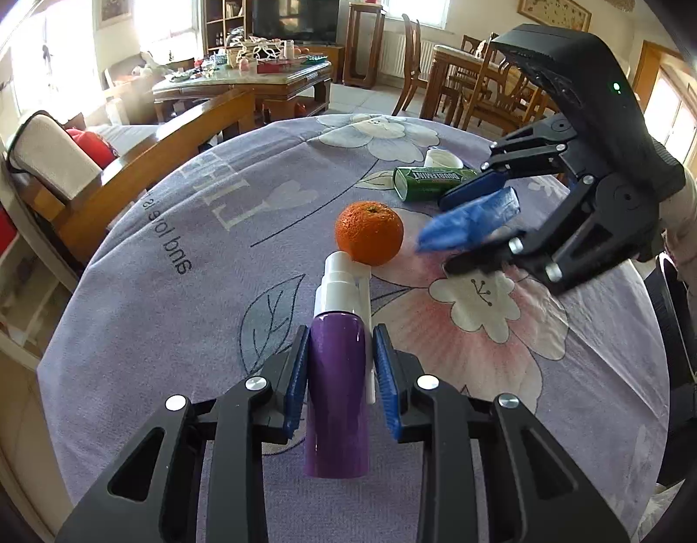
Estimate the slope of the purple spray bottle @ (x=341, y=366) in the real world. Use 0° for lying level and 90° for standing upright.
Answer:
1°
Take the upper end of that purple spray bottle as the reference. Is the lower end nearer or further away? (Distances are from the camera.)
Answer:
nearer
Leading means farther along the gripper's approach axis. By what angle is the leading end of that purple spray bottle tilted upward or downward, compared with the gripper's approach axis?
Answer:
upward by 37°
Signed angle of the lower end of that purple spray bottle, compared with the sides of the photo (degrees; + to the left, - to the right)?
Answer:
3
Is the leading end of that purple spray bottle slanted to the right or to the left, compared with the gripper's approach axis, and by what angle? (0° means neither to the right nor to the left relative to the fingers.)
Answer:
to the right by 3°
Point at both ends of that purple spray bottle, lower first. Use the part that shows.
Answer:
(x=336, y=478) and (x=346, y=252)
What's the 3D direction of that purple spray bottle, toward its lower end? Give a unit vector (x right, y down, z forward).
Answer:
x=-0.03, y=0.79, z=-0.61
